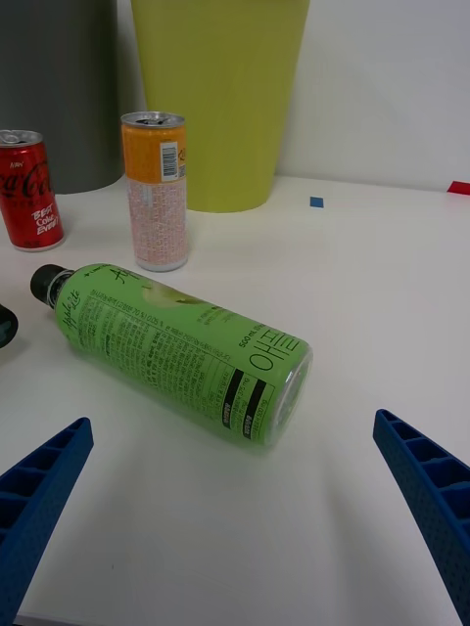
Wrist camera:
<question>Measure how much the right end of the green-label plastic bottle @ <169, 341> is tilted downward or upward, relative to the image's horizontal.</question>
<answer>26° down</answer>
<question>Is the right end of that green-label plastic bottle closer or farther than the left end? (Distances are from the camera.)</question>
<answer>closer</answer>
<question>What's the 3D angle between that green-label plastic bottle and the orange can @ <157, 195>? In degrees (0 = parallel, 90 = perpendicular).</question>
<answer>89°</answer>
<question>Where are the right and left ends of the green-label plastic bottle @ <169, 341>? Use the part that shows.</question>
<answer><295, 402> and <33, 275></answer>
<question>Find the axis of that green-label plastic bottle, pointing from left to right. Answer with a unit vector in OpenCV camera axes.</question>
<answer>x=0.86, y=0.36, z=-0.36</answer>
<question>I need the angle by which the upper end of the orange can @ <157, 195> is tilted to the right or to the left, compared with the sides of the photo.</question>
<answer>5° left</answer>
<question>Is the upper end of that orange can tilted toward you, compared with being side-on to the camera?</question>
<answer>yes</answer>
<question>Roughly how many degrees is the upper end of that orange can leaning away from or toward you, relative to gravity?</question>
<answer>1° toward</answer>
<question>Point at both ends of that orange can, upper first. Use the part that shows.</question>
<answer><149, 111> and <164, 270></answer>
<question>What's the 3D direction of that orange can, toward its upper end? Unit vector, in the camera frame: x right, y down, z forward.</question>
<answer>x=0.03, y=-0.77, z=-0.63</answer>
